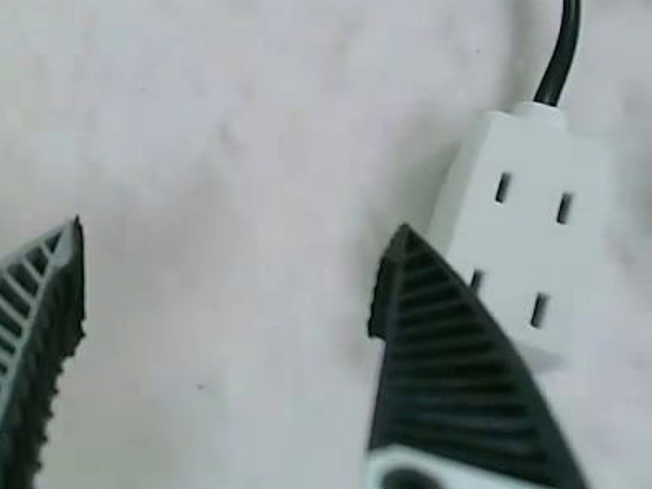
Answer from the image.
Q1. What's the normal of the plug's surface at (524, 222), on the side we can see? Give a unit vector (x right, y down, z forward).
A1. [0.12, -0.25, -0.96]

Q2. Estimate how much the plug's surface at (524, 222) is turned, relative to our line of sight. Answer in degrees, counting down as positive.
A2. -18

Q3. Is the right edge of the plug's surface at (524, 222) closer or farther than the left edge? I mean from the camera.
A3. farther

